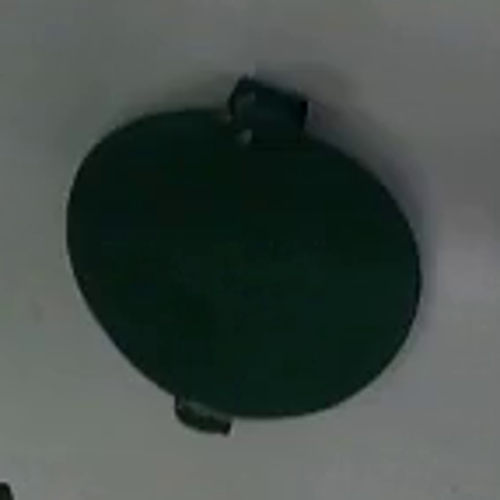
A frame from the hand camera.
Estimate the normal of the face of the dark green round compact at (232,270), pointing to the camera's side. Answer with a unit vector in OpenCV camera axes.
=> x=-0.29, y=0.45, z=-0.84
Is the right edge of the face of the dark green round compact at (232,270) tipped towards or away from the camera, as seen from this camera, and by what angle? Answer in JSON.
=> {"direction": "towards", "degrees": 20}
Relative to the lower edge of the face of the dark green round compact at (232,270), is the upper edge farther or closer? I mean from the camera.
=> closer
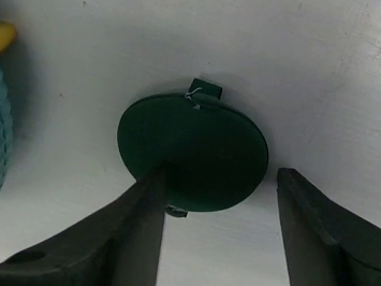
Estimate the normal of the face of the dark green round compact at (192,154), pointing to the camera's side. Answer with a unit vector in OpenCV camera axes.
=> x=-0.23, y=0.56, z=-0.80
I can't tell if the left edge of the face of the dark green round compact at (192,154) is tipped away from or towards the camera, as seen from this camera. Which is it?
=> away
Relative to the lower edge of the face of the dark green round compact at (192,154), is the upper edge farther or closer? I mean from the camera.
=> closer
